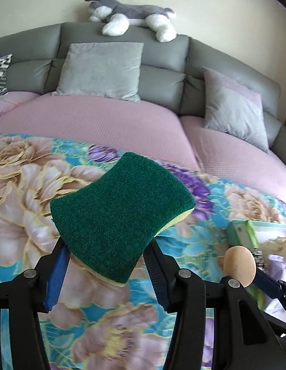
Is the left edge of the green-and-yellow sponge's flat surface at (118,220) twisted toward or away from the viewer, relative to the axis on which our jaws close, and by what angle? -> 0°.
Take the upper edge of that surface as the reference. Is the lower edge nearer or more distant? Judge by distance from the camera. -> Nearer.
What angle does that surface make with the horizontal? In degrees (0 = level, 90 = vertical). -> 11°.
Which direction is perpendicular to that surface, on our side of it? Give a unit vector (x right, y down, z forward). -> [0.20, -0.58, -0.79]
